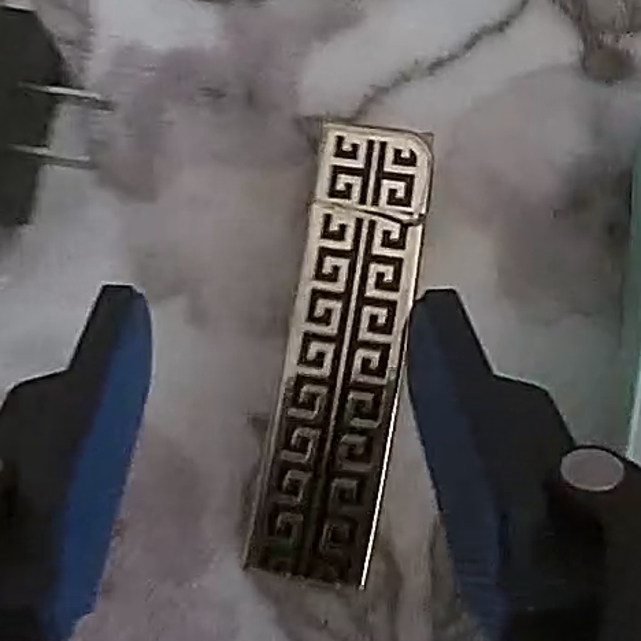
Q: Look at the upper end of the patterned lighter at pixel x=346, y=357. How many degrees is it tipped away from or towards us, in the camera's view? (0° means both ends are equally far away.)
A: 5° away from us
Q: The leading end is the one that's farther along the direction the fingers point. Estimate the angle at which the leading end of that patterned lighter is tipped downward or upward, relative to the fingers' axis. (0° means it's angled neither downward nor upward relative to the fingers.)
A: 53° upward
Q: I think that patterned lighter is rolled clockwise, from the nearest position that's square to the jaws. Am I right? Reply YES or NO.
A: YES
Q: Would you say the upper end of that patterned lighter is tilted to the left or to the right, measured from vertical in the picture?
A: to the right
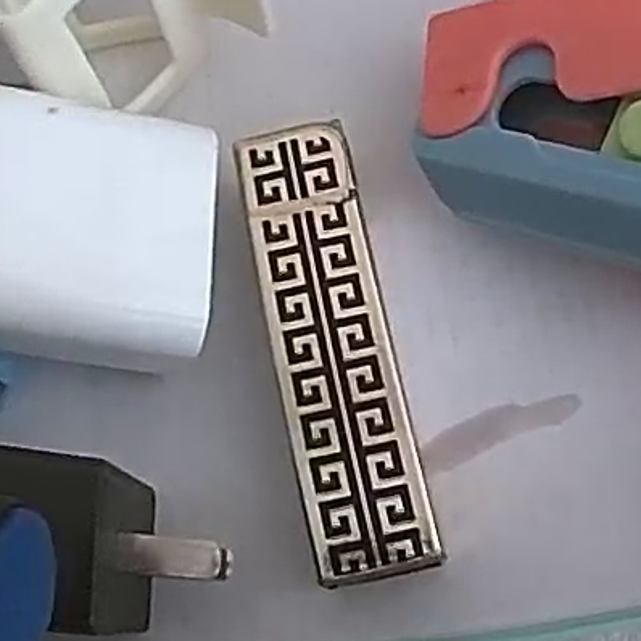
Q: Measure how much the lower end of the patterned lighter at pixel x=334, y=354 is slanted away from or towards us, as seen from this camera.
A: 16° towards us
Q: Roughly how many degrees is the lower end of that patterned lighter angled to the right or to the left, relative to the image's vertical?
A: 10° to the right
